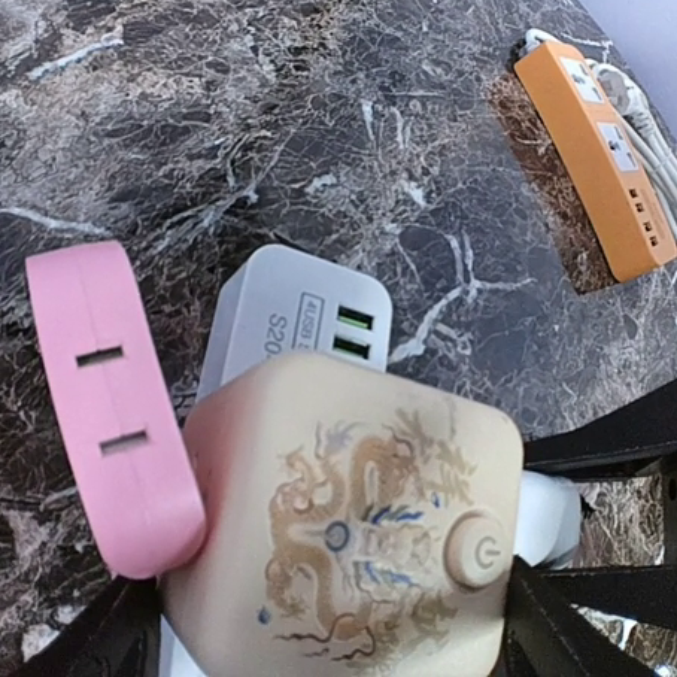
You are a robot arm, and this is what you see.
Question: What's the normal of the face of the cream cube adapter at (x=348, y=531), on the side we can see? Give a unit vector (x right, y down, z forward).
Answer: x=0.42, y=-0.26, z=-0.87

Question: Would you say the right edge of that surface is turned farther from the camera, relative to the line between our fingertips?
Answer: Yes.

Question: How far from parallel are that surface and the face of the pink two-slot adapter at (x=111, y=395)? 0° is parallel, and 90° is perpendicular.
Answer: 4°.

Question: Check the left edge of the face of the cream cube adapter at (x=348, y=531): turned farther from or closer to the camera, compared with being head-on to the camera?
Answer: Closer to the camera.

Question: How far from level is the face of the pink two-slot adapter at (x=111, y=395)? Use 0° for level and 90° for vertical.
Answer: 7°.

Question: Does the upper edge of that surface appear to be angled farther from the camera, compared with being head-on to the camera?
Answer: Yes.

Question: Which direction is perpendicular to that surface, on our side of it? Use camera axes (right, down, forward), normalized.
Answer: x=0.39, y=-0.32, z=-0.86

